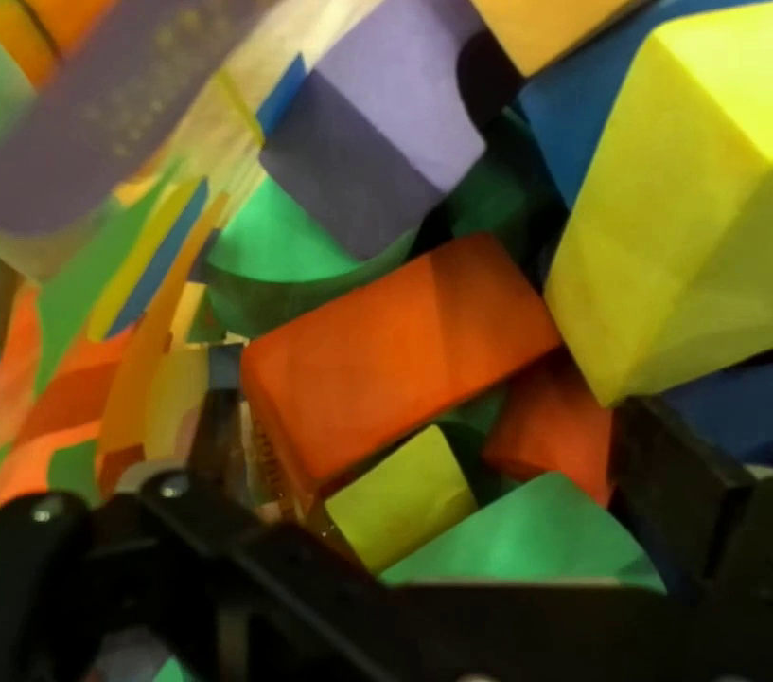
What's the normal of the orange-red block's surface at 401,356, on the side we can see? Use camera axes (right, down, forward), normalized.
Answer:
(0.08, -0.32, -0.94)
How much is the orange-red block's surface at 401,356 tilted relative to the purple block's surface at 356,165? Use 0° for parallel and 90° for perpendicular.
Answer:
57°
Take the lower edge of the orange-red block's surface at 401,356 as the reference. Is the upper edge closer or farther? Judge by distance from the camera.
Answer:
farther
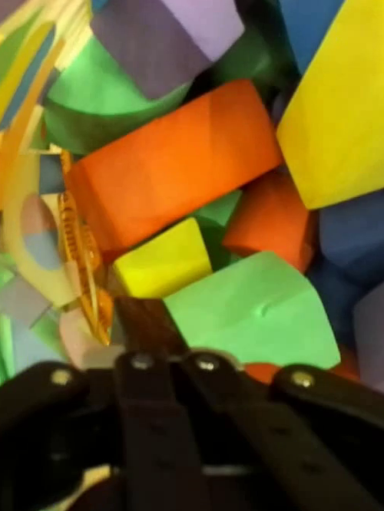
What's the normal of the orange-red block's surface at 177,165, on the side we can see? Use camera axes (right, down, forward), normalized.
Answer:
(0.27, -0.11, -0.96)
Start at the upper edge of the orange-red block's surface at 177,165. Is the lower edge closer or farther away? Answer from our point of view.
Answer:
closer
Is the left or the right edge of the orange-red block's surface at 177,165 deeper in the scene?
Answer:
right
